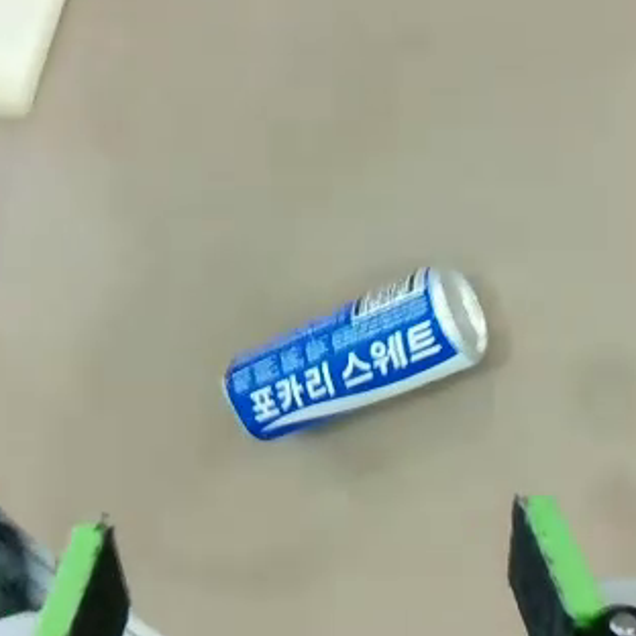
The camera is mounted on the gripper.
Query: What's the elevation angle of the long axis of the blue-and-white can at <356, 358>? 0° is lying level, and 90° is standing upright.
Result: 2 degrees
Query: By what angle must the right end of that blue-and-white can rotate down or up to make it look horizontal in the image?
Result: turn it down by 24 degrees
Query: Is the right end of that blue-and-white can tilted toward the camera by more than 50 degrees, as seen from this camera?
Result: no
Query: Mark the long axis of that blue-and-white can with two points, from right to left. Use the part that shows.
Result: <479, 303> and <233, 411>
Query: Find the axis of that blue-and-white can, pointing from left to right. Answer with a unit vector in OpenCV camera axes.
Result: x=0.78, y=-0.38, z=-0.50
